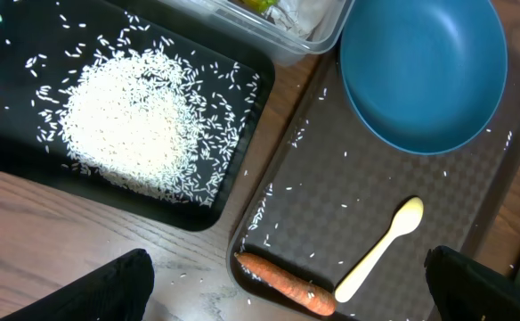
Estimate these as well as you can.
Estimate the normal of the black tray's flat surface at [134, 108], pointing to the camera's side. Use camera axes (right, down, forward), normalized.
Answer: [0.11, 0.06, -0.99]
